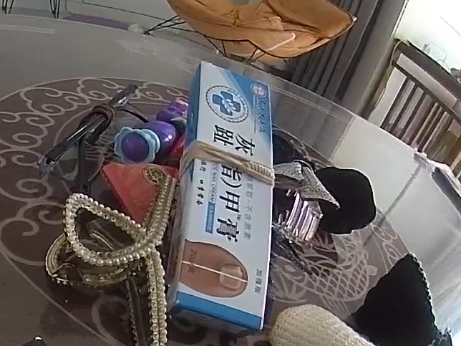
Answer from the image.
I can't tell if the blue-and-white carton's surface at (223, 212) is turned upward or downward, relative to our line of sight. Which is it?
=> up
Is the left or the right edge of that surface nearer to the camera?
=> left
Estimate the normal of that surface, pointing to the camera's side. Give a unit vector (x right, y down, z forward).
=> x=0.39, y=-0.51, z=-0.77
